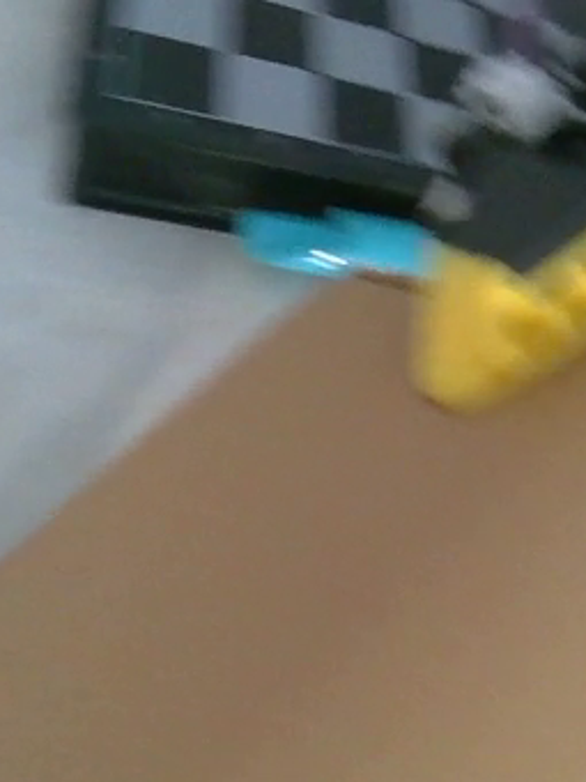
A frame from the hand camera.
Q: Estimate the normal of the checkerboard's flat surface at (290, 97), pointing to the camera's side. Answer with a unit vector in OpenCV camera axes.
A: (0.21, -0.56, -0.80)
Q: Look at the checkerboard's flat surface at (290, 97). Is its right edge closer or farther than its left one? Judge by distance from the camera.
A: farther
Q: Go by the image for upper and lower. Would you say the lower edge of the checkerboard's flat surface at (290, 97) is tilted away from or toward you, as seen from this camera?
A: toward me
